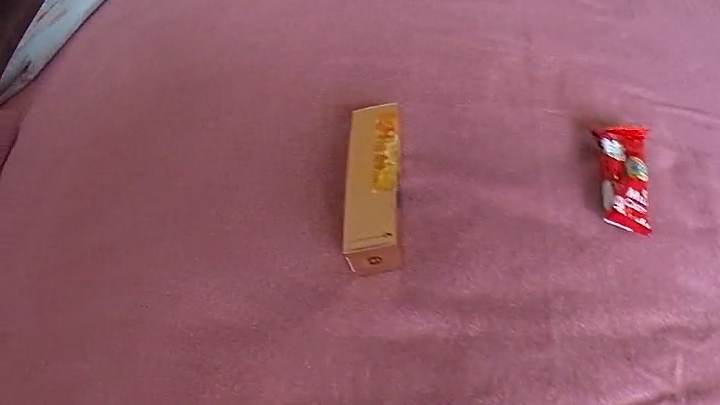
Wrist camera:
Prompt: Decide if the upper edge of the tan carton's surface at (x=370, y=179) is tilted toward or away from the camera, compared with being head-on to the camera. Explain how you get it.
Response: Normal (right, down, forward): [-0.22, -0.56, -0.80]
Result: Away.

